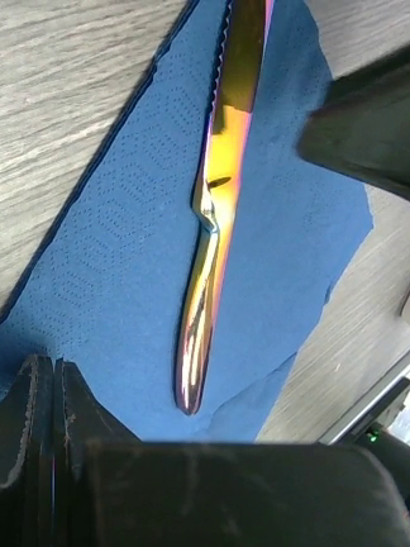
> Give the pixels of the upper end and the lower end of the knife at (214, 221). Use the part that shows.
(245, 0) and (186, 413)
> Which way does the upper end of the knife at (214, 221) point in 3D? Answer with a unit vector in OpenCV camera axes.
x=0.11, y=-0.86, z=-0.49
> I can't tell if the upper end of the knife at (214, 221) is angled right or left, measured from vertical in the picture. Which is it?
Right
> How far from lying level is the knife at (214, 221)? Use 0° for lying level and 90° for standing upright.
1 deg
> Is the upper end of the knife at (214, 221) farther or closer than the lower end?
Closer
